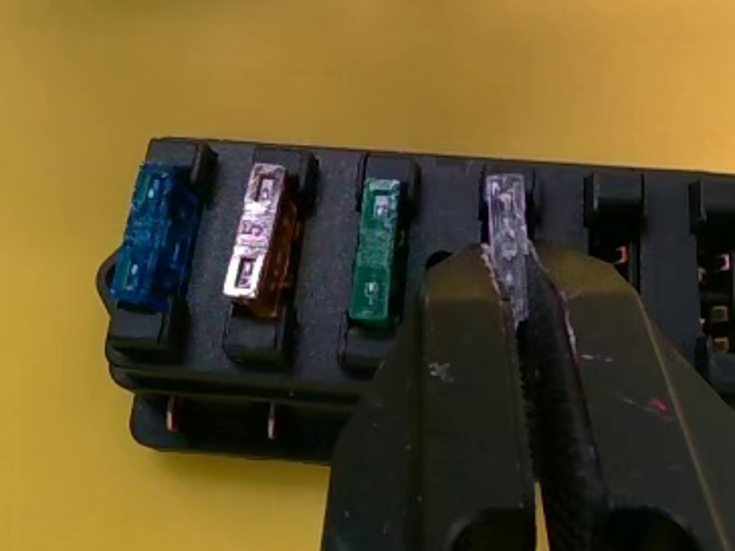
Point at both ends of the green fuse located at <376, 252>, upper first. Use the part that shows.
<382, 179> and <371, 326>
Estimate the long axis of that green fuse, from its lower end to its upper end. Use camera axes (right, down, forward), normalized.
x=0.07, y=-0.96, z=0.25
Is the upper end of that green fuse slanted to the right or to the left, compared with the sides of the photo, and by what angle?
right by 4 deg
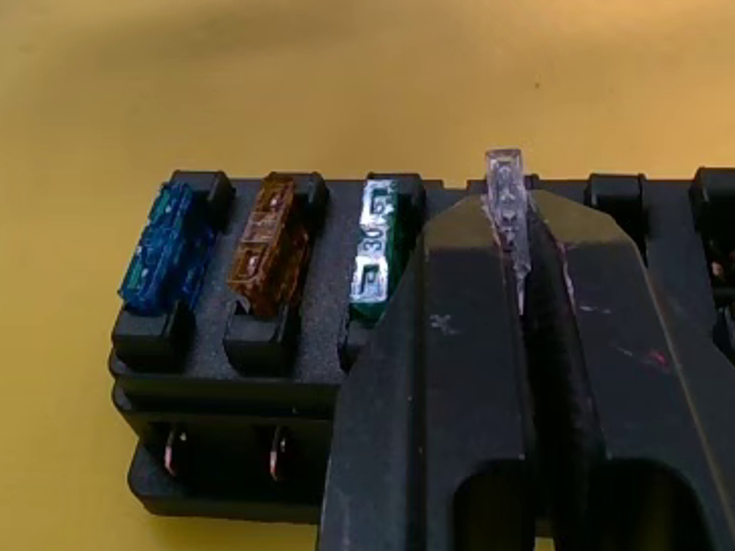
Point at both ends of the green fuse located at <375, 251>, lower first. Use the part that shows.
<365, 325> and <385, 179>
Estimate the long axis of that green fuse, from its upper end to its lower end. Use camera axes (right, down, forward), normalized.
x=-0.11, y=0.82, z=-0.57
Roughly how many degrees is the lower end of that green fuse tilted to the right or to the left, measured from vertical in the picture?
left by 8 deg
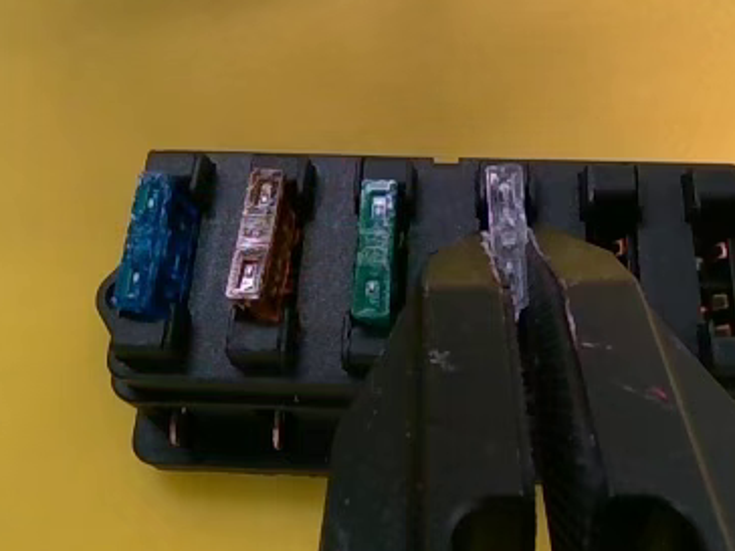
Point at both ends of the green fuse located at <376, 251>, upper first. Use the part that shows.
<381, 179> and <370, 324>
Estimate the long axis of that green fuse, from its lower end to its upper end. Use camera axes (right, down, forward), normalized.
x=0.07, y=-0.93, z=0.36
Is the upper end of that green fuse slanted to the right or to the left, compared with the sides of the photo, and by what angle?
right by 4 deg
